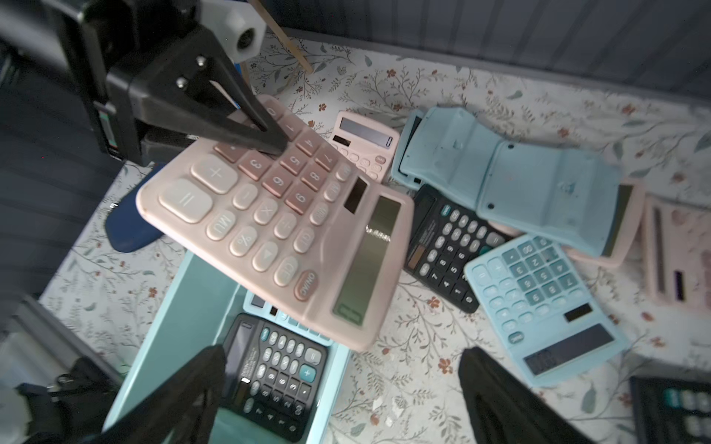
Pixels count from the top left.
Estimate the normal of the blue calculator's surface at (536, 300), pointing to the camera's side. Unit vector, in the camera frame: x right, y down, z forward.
x=-0.12, y=-0.18, z=-0.98
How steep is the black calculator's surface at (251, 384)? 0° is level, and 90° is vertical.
7°
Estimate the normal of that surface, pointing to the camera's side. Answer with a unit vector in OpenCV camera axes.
x=-0.04, y=-0.26, z=-0.97
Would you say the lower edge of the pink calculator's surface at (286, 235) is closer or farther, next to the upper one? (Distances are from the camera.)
closer
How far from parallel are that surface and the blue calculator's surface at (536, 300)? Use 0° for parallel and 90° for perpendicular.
38°
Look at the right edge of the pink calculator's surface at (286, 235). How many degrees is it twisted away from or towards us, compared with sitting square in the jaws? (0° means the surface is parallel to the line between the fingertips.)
away by 26°
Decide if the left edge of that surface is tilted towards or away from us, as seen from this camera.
towards
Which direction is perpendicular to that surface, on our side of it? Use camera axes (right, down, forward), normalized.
x=0.48, y=-0.36, z=-0.80
